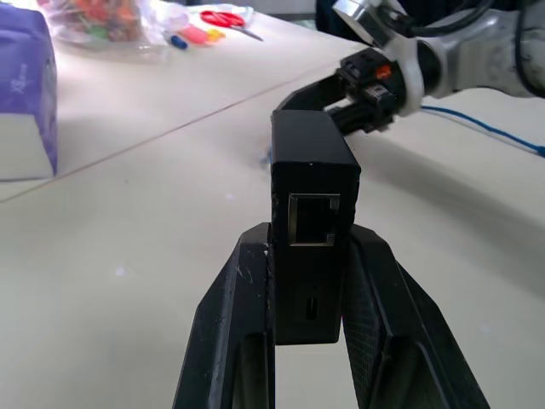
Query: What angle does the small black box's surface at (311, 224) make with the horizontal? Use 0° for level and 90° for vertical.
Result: 68°
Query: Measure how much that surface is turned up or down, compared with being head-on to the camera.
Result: 22° down
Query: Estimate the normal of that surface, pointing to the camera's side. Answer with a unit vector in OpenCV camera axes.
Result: x=0.02, y=0.31, z=-0.95
